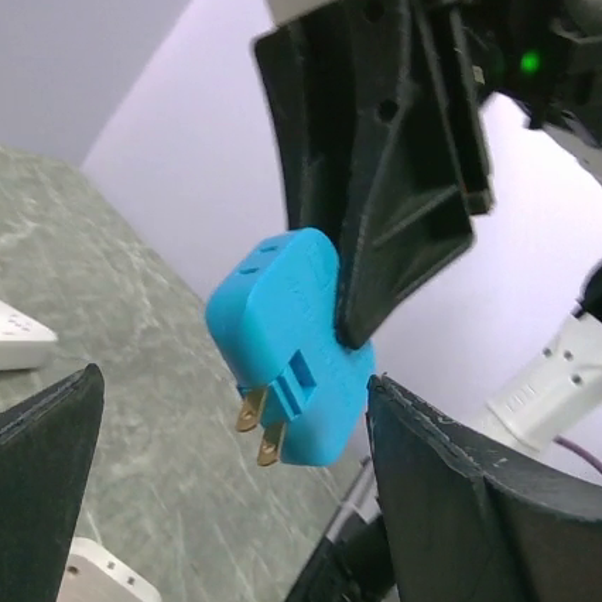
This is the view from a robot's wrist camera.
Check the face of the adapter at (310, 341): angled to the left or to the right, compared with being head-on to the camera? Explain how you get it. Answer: Normal (right, down, forward): (0.82, -0.11, -0.57)
Result: right
